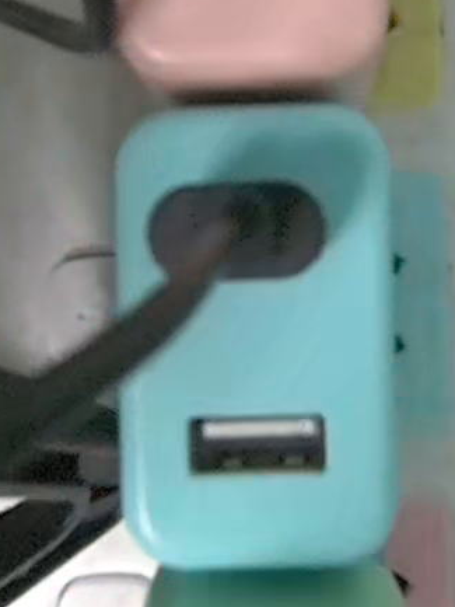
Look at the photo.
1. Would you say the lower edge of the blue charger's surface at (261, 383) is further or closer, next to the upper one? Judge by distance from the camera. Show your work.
Normal (right, down, forward): (-0.02, 0.08, -1.00)
Result: further
